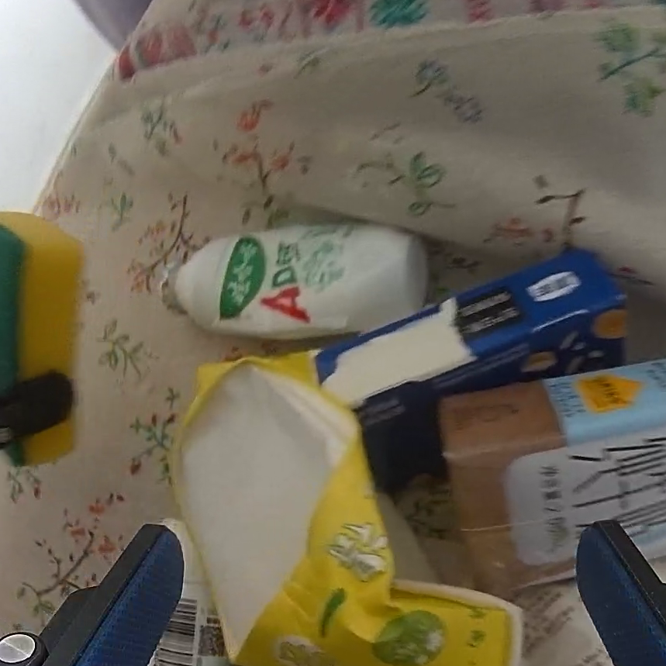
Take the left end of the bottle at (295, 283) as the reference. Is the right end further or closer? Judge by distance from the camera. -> closer
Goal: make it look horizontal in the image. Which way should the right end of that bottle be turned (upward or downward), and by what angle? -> turn it 5° downward
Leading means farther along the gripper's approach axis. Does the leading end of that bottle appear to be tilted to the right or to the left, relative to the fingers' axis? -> to the left
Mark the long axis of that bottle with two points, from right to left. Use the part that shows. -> (428, 273) and (163, 296)
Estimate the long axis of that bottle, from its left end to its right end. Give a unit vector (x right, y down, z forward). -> (0.91, -0.03, -0.42)
